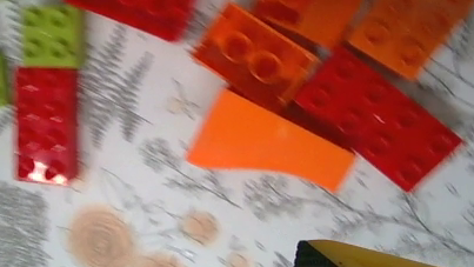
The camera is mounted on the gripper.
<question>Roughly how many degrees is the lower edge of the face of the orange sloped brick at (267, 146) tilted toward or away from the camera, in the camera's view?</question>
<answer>12 degrees away</answer>
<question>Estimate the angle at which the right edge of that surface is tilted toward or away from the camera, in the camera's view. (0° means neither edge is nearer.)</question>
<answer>1 degree toward</answer>
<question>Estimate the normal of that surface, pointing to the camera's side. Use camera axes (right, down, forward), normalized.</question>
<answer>(-0.07, 0.18, -0.98)</answer>
